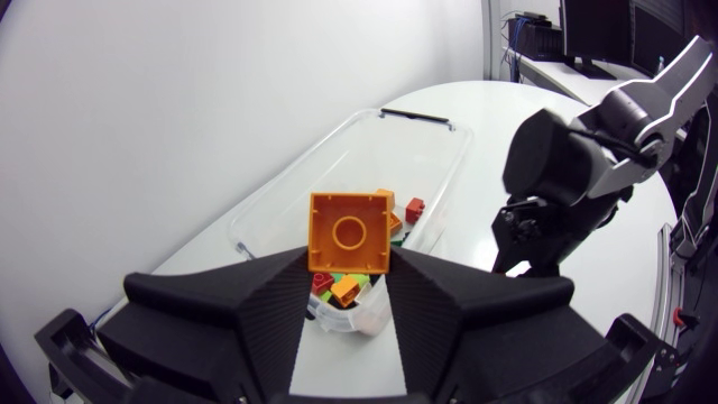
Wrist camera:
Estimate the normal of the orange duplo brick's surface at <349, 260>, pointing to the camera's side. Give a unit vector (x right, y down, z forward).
(0.03, -0.18, -0.98)
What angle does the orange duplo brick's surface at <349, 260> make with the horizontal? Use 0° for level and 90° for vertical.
35 deg
